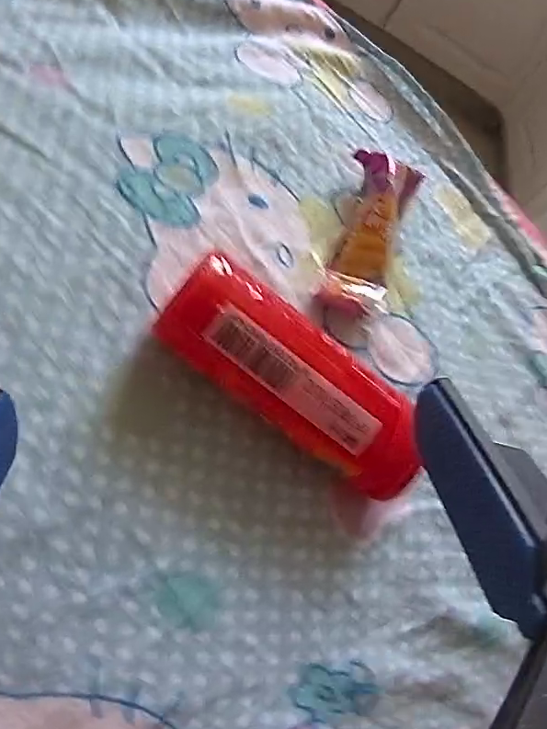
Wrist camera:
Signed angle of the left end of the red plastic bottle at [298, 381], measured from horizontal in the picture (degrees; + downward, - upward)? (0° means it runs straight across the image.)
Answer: -38
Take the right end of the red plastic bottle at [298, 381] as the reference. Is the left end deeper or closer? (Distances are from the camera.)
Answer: closer
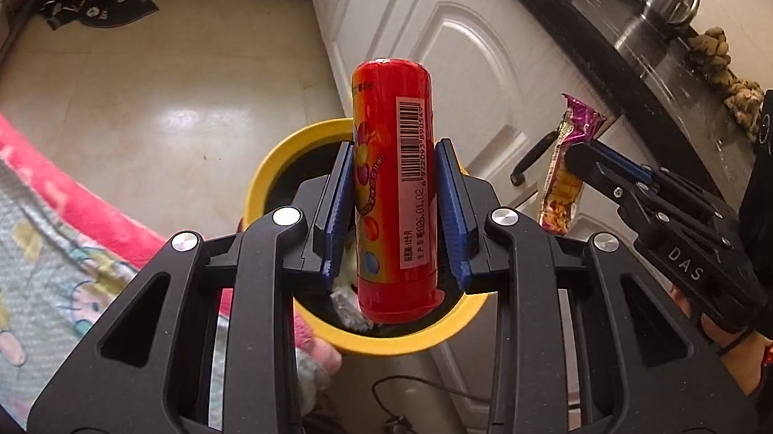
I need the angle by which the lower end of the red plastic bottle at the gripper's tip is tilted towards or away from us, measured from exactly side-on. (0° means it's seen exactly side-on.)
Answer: 5 deg away
